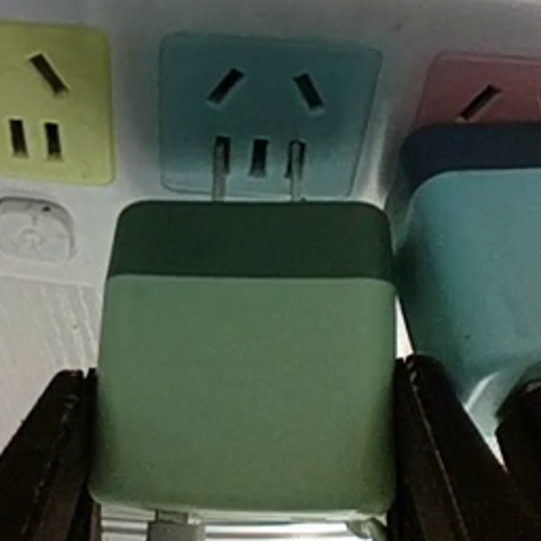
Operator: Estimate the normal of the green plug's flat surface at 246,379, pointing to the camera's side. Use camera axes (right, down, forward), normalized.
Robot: (-0.01, -0.37, -0.93)
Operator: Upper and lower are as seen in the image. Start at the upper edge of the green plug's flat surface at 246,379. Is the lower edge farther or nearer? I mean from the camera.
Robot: Nearer.
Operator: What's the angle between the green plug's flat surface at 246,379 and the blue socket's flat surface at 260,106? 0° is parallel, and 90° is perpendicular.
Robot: 73°.
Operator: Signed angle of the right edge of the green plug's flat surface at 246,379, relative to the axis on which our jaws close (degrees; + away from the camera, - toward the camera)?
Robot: -2
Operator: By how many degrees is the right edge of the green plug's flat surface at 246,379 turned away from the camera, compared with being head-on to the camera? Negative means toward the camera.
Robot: -2
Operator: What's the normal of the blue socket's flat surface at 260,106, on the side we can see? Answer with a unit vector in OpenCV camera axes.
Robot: (0.01, 0.78, -0.63)
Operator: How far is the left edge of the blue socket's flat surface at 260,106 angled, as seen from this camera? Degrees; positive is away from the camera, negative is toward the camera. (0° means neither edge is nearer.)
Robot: 0
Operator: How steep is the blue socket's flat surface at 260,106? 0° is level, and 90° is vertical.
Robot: 0°.
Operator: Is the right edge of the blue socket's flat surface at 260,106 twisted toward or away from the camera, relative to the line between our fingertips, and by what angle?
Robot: 2° toward.
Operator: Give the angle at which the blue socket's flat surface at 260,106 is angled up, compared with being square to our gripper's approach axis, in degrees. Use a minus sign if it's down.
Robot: -6
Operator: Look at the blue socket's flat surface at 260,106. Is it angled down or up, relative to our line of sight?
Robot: Down.
